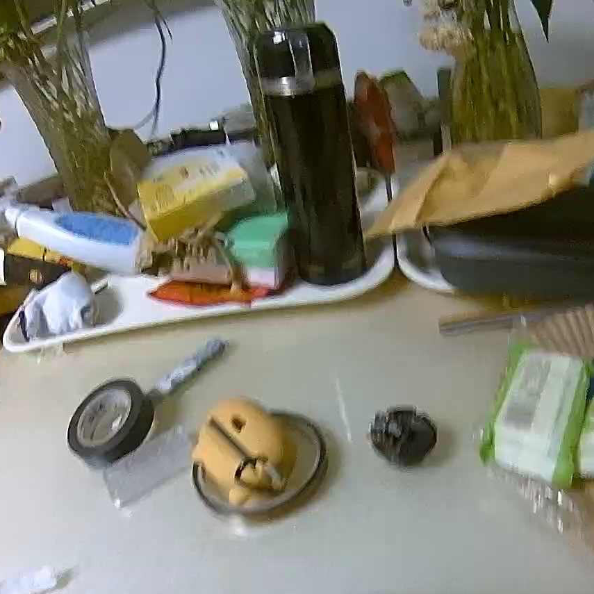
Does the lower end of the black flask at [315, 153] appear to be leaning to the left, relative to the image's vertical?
No.
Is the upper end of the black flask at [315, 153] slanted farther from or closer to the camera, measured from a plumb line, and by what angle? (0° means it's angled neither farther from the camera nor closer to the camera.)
Closer to the camera by 2 deg.
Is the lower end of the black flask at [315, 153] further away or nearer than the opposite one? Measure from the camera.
Further away.
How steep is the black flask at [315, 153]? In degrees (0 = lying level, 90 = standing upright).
87 deg.
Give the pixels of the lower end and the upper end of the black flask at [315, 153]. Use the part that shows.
[335, 284] and [294, 26]
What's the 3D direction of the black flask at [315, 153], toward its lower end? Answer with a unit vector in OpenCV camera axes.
x=0.17, y=0.79, z=0.59
